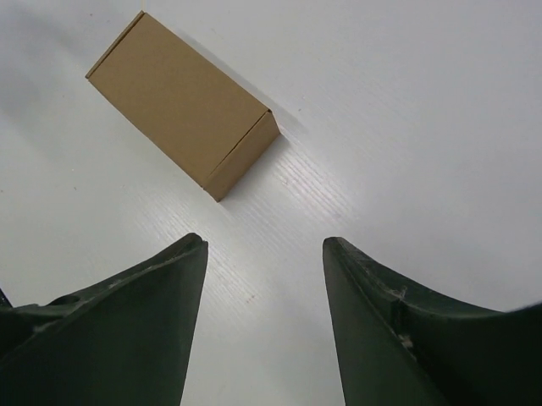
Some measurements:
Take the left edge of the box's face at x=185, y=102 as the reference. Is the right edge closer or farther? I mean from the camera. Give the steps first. Normal (right, down, forward): [-0.20, -0.13, -0.97]
Result: closer
